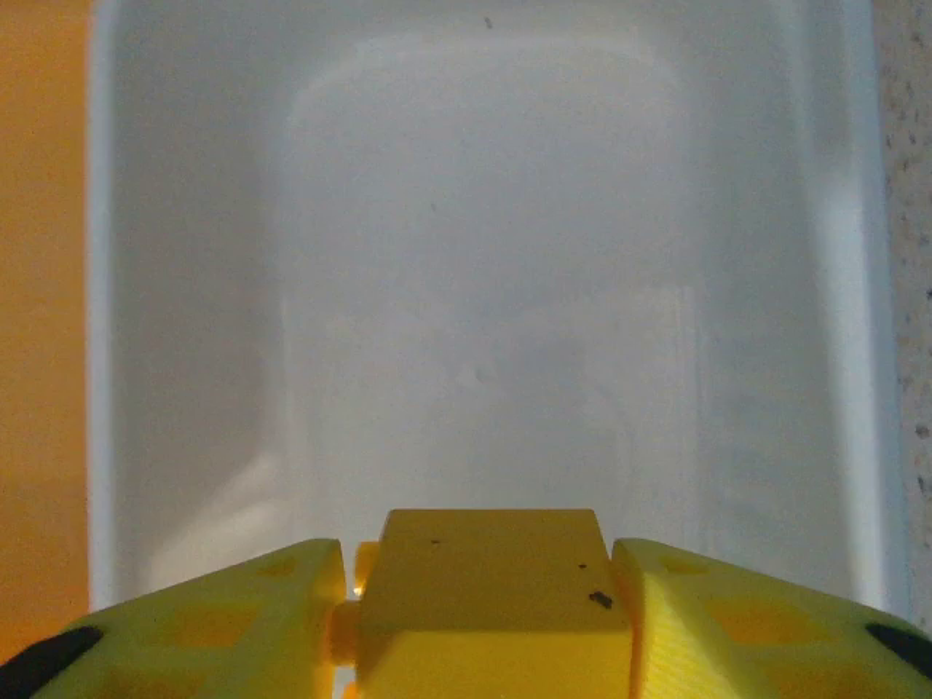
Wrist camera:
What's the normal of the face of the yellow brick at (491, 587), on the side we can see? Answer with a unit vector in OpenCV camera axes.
(-0.02, -0.95, -0.30)
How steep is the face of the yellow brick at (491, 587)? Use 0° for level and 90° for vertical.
70 degrees
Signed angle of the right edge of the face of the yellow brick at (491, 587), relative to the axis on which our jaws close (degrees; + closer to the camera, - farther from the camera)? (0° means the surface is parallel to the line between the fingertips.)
0
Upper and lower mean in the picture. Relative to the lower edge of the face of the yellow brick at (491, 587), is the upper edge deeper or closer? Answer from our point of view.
deeper
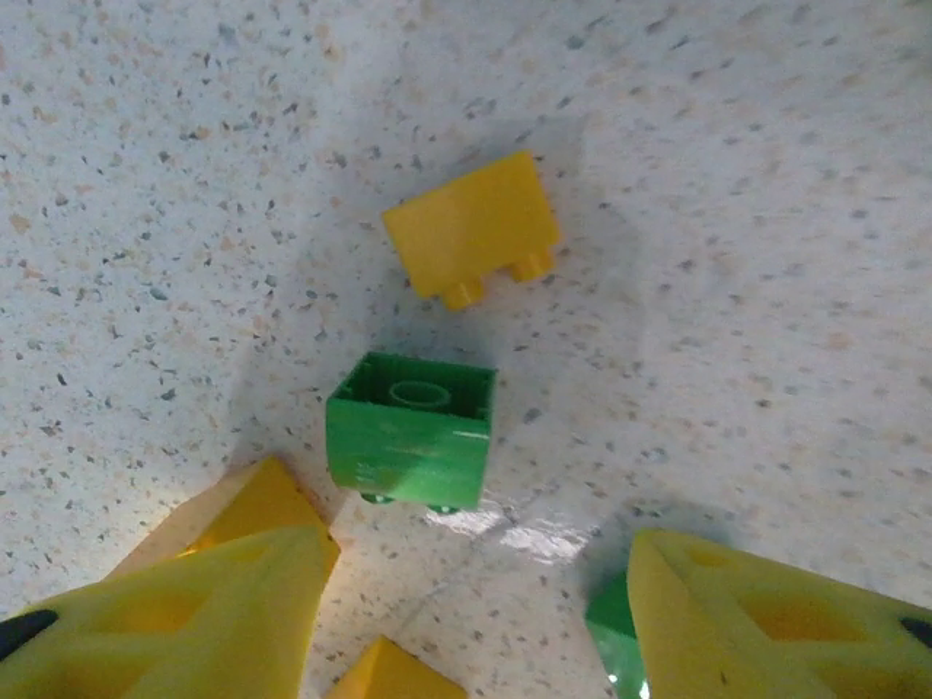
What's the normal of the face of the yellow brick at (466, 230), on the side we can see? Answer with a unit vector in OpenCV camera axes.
(-0.08, 0.28, -0.96)
